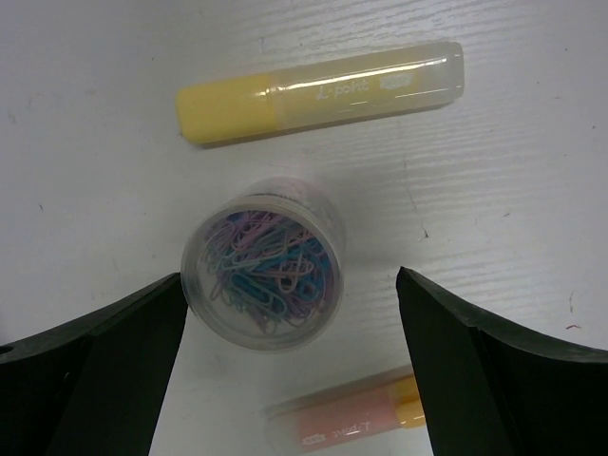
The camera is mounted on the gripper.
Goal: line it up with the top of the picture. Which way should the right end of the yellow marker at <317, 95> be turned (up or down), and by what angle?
turn it 11° down
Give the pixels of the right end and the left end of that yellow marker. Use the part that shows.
<463, 67> and <179, 123>
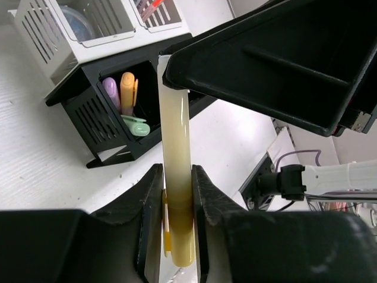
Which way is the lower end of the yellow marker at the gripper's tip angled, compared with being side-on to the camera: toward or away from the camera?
away
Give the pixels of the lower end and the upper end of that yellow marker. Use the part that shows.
<183, 266> and <171, 55>
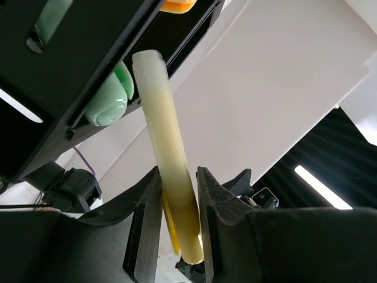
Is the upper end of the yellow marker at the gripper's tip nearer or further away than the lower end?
nearer
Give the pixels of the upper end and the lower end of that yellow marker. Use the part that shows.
<143, 51> and <197, 263>
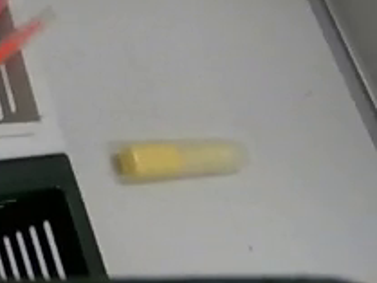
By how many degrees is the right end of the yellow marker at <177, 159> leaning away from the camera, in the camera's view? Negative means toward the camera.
48
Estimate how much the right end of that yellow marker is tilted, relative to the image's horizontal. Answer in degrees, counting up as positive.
4
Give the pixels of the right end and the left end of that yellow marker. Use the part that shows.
<246, 154> and <113, 163>
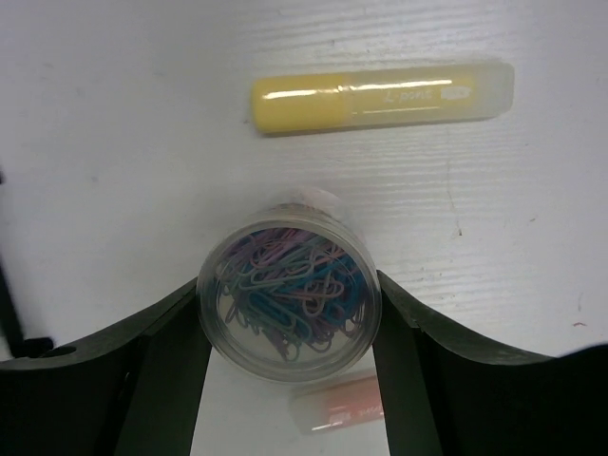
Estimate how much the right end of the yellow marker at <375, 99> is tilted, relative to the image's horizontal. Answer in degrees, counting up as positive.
5
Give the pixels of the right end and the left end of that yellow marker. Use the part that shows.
<513, 89> and <252, 110>
